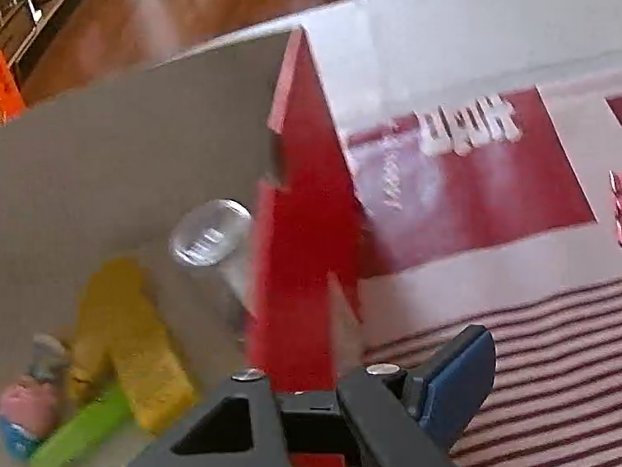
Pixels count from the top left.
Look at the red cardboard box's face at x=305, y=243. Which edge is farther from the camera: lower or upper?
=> The upper edge.
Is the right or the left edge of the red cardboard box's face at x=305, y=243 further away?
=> The right edge.
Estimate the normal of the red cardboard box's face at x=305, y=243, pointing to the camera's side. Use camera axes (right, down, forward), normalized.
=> [0.94, -0.21, -0.26]
